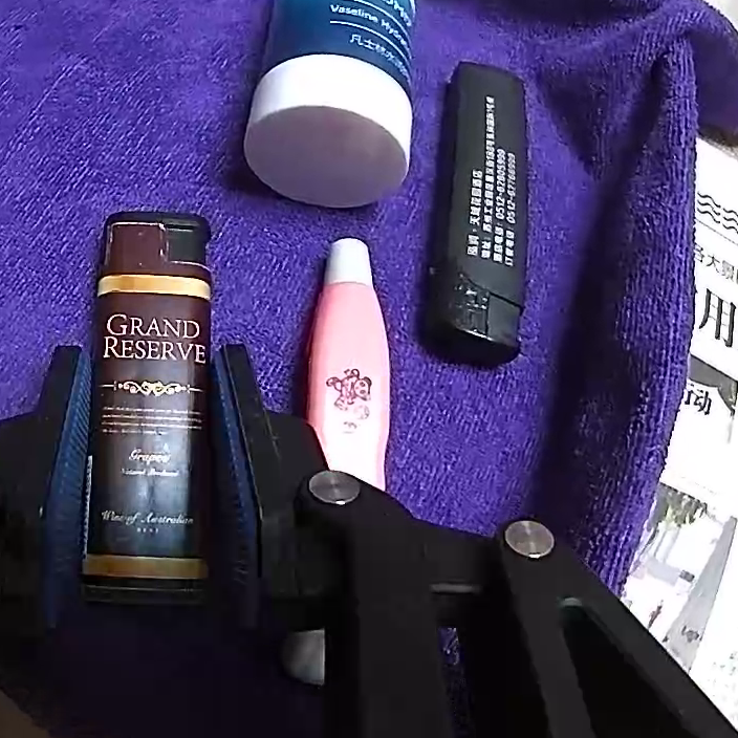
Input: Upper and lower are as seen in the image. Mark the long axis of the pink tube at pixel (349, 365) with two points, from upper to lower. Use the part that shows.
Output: (341, 238) and (352, 491)
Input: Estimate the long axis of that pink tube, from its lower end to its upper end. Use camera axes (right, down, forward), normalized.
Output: (-0.07, -0.94, 0.34)
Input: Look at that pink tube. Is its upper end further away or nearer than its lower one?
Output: Further away
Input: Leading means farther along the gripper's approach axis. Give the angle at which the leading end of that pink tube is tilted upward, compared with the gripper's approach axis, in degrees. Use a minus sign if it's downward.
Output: 41
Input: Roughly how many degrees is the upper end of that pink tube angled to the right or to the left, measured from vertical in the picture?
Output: To the left by 3 degrees
